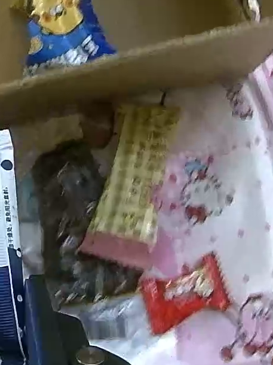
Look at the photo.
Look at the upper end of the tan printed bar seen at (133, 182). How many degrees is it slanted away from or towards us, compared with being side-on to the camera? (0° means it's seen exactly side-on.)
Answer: away by 29 degrees
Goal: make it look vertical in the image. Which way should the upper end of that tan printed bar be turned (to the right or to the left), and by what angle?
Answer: turn it left by 13 degrees
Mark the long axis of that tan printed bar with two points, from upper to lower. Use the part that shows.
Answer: (149, 101) and (113, 263)
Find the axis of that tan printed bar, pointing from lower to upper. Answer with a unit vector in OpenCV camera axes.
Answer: [0.20, -0.86, 0.46]
